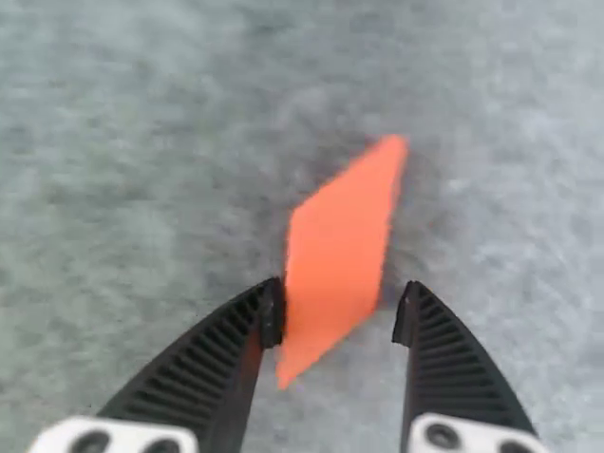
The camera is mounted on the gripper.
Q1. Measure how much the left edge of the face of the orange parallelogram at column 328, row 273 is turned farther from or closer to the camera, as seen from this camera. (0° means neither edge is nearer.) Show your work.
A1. Normal (right, down, forward): (-0.09, 0.20, -0.98)
Result: 2 deg farther

